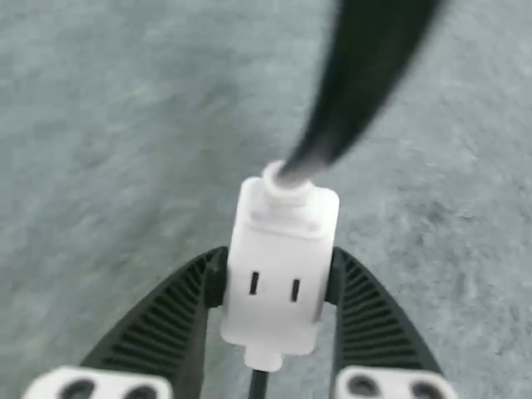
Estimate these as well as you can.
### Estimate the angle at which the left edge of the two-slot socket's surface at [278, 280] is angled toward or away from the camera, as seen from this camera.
6 degrees away from the camera

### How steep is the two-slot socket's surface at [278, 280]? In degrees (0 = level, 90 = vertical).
26 degrees

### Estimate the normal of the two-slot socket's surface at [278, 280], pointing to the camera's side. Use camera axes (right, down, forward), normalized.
x=-0.14, y=0.00, z=-0.99

